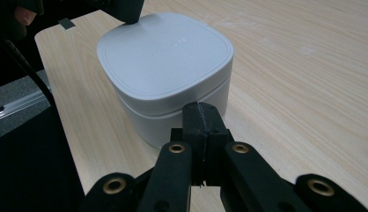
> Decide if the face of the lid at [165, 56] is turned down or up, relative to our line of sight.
up
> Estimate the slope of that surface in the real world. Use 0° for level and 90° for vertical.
1 deg
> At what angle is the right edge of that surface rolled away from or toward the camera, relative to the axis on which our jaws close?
toward the camera by 4 deg
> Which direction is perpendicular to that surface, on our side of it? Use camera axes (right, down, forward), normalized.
(-0.06, -0.61, -0.79)
